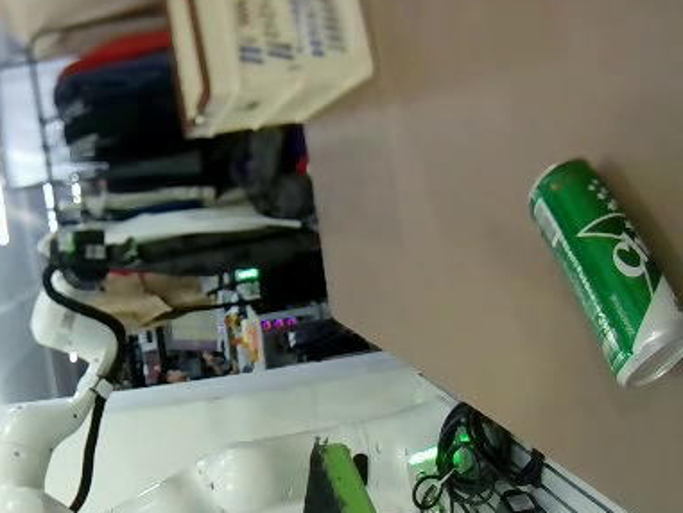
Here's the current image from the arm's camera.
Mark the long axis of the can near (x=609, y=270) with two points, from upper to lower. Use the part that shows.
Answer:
(x=550, y=168) and (x=659, y=377)
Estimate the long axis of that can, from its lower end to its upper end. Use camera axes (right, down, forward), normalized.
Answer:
(-0.24, -0.76, 0.60)
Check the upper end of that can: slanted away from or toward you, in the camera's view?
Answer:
Away from me.
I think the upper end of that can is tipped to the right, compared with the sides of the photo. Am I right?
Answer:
No.
